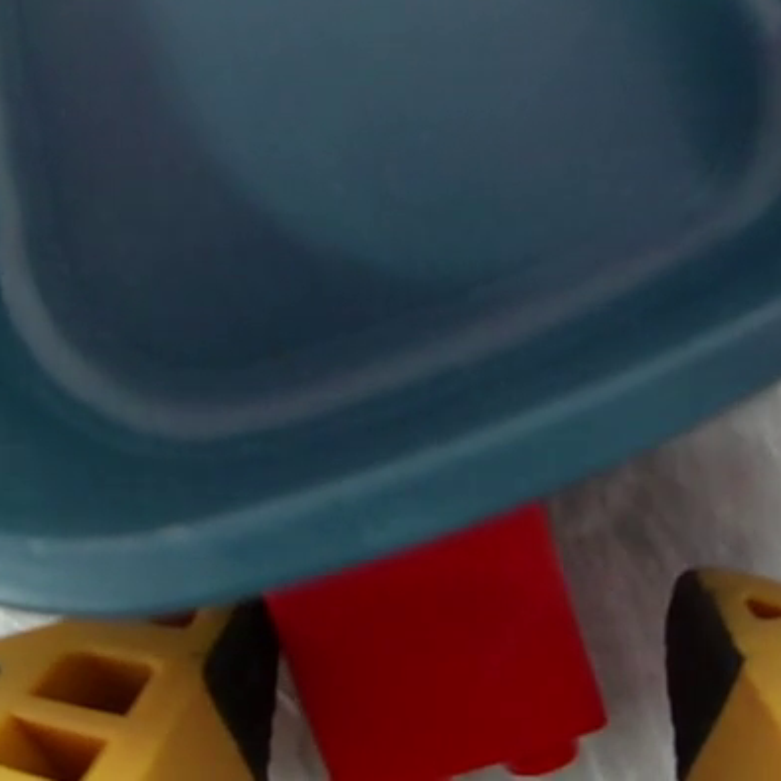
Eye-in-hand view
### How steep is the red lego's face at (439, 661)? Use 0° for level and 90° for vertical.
2°

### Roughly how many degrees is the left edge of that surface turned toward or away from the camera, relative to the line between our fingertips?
4° toward the camera

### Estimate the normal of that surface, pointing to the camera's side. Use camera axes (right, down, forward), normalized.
[-0.02, -0.04, -1.00]

